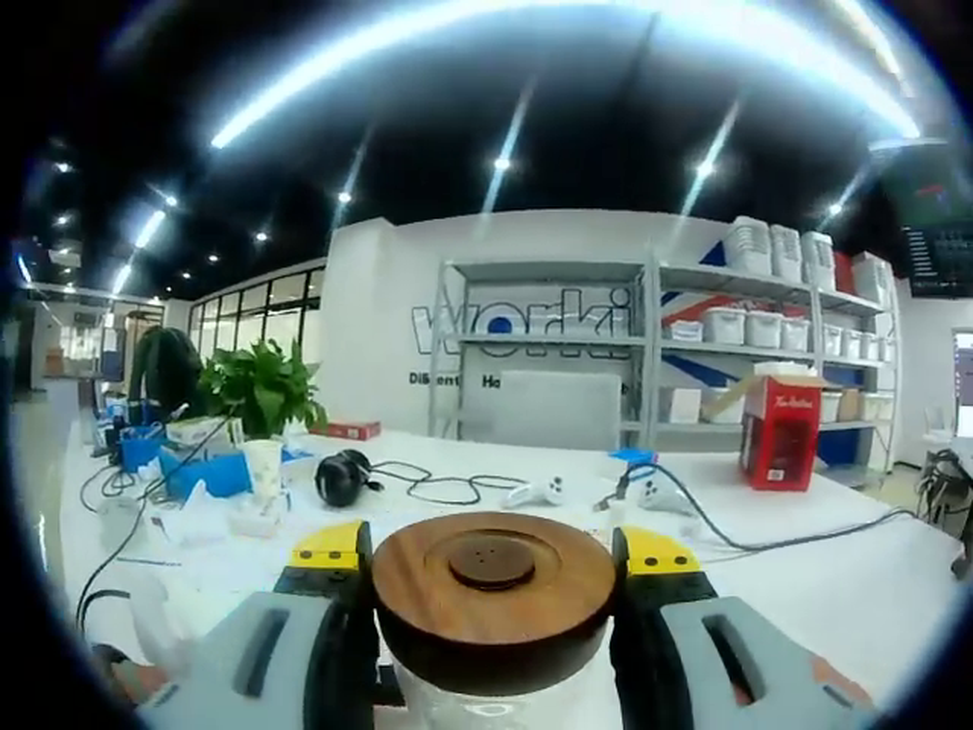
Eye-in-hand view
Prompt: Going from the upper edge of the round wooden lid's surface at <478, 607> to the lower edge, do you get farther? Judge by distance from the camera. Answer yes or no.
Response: No

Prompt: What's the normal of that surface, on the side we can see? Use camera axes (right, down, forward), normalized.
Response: [0.02, -0.99, -0.13]

